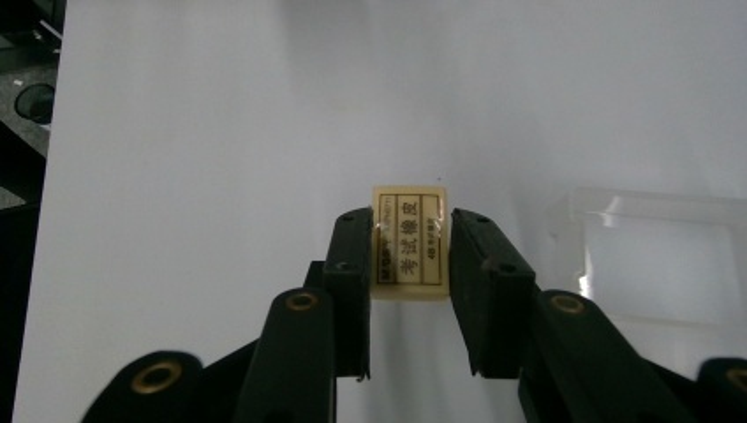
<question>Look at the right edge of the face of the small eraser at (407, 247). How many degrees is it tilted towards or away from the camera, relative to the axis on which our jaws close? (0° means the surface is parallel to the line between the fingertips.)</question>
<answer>Towards by 4°.</answer>
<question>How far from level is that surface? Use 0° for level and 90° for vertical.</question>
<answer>4°.</answer>
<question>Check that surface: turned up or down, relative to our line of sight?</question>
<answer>Up.</answer>
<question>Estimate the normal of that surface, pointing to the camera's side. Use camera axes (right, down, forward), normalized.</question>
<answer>[-0.06, -0.37, -0.93]</answer>
